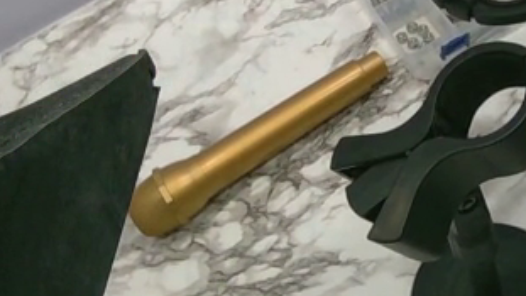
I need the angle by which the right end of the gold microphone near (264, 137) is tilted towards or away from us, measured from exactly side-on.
4° away from us.
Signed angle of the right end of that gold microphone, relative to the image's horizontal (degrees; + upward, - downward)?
33
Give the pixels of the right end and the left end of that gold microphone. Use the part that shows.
(383, 60) and (133, 222)
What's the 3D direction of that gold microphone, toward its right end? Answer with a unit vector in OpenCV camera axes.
x=0.84, y=-0.54, z=0.05
